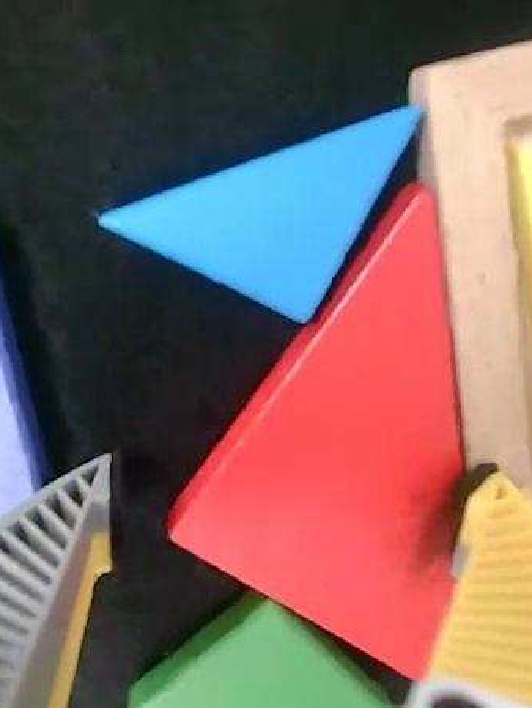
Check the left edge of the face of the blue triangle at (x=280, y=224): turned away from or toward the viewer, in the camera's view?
Toward the viewer.
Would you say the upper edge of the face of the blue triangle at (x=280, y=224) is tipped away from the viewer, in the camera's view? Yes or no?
No.
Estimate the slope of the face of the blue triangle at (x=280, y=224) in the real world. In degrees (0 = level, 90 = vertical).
3°.
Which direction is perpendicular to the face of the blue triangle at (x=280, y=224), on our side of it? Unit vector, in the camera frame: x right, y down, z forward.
[0.13, 0.37, -0.92]
